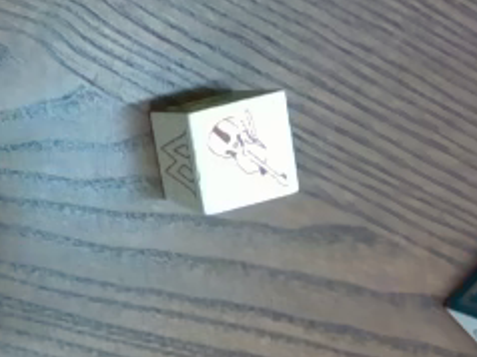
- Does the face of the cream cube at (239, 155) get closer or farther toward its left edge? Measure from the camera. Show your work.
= Normal (right, down, forward): x=0.47, y=0.10, z=-0.88
Result: closer
